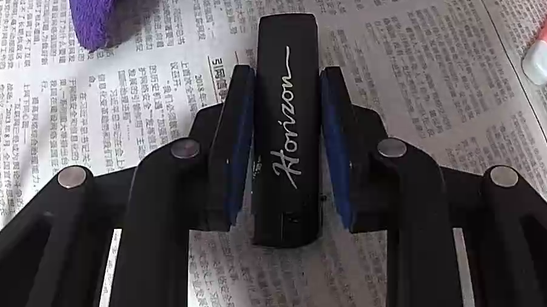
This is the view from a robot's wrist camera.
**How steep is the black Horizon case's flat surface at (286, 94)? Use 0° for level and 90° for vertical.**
5°

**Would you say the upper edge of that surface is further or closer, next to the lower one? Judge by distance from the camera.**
further

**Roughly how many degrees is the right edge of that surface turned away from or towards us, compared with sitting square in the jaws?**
0°

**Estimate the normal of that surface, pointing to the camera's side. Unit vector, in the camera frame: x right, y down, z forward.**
[-0.01, -0.15, -0.99]

